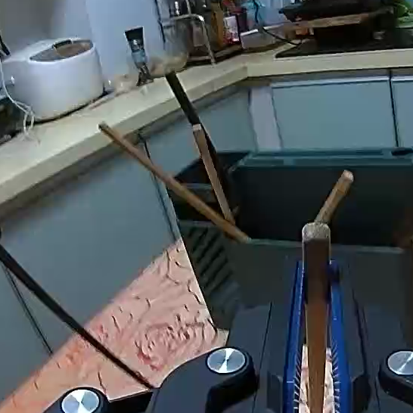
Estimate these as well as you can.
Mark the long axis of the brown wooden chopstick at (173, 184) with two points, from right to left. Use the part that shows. (247, 243) and (100, 123)
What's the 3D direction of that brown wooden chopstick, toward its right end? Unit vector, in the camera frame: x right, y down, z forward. (0.77, 0.60, 0.22)
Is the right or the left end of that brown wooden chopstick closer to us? Left.
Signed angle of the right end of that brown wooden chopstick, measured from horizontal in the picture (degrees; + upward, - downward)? -39
